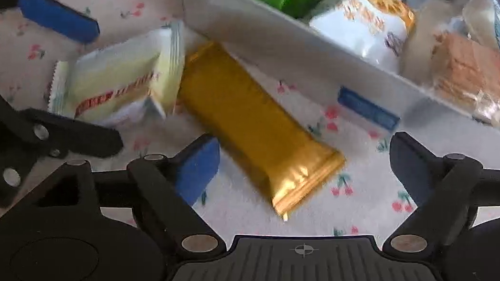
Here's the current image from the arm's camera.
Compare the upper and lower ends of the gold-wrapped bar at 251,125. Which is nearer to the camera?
Lower

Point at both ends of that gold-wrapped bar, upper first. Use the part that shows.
190,56 and 314,192

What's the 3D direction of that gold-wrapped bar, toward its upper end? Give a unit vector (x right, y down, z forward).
x=-0.61, y=-0.68, z=0.40

